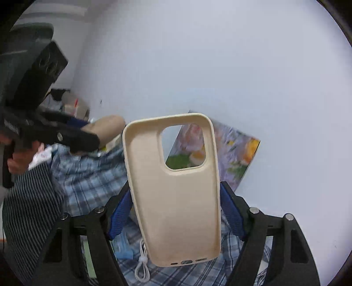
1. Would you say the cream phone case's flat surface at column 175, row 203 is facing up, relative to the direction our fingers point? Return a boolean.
true
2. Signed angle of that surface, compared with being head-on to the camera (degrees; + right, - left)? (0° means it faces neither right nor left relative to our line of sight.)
5
